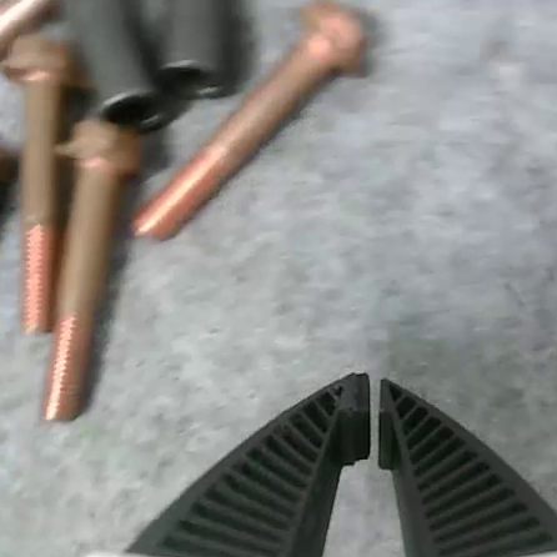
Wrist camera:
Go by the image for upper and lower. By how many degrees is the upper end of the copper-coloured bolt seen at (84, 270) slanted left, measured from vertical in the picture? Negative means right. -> -9
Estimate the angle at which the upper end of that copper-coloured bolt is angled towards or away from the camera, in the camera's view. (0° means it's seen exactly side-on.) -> towards the camera by 5°
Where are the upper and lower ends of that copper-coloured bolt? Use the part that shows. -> (109, 123) and (59, 420)
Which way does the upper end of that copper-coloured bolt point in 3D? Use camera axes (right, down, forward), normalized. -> [0.18, -0.98, -0.04]
